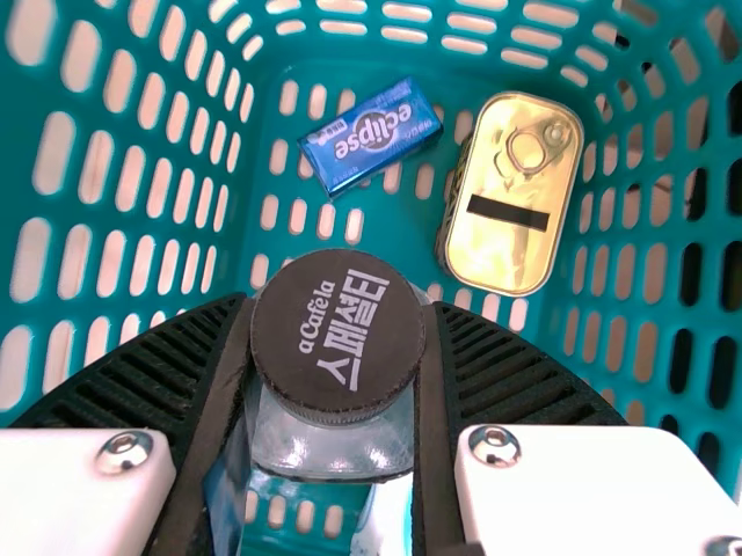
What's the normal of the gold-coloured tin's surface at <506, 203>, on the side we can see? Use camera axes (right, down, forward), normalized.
[0.01, 0.01, -1.00]

